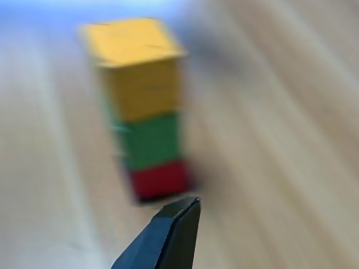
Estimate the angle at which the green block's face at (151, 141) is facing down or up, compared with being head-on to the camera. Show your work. Normal (right, down, forward): x=0.30, y=0.63, z=-0.71
Result: down by 42 degrees
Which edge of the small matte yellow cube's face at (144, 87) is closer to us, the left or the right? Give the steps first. Normal (right, down, forward): x=0.32, y=0.60, z=-0.73
Result: the left edge
